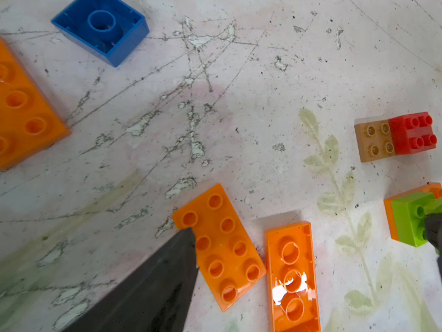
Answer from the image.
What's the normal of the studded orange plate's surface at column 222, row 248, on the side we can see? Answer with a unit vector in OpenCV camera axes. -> [0.10, -0.05, -0.99]
